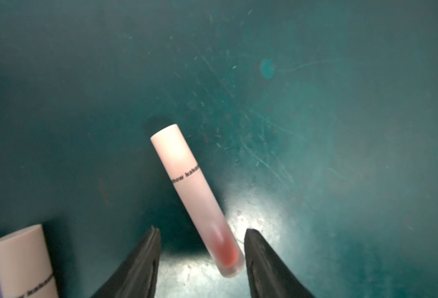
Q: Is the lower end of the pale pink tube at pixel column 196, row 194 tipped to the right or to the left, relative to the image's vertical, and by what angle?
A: 27° right.
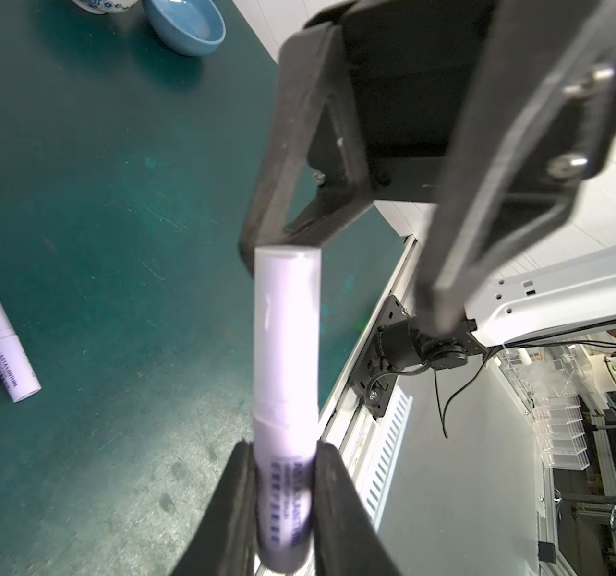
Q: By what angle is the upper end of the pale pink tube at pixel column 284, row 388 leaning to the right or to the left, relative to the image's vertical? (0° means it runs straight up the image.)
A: 0°.
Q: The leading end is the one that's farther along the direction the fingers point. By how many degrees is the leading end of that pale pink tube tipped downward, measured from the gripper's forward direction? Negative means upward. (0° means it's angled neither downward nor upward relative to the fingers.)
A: -67
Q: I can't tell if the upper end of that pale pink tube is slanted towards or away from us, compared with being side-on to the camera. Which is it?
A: Towards.
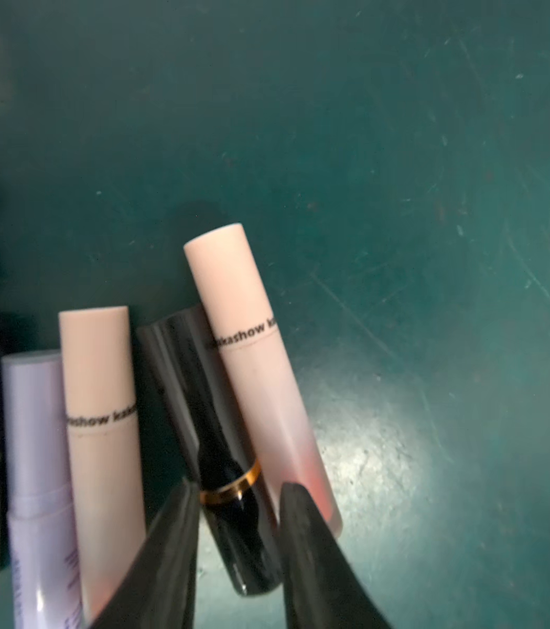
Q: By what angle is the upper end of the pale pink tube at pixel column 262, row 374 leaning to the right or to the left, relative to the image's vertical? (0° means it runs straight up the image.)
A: 20° left.
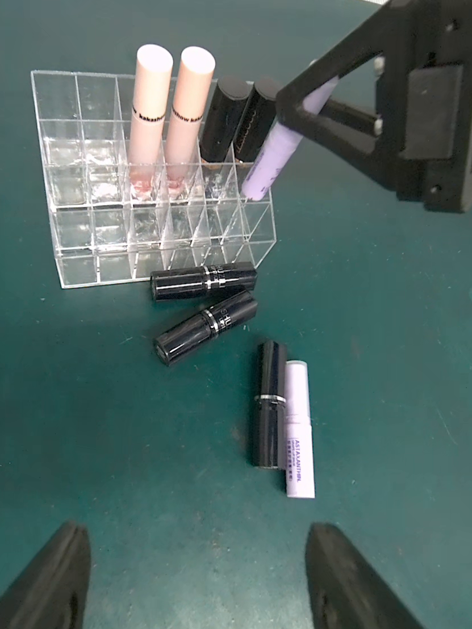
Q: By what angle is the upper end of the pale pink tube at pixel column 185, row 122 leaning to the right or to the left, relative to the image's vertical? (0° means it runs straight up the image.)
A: 12° right.
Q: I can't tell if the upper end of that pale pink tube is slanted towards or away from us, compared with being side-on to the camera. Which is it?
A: Towards.
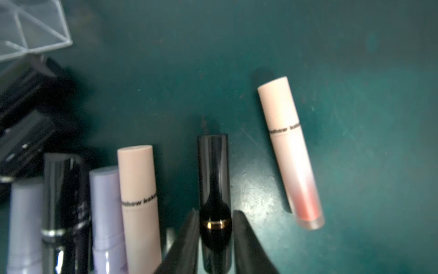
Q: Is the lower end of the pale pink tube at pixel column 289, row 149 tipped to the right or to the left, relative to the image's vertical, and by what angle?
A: 15° right.
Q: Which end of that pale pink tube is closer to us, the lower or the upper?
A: Upper.
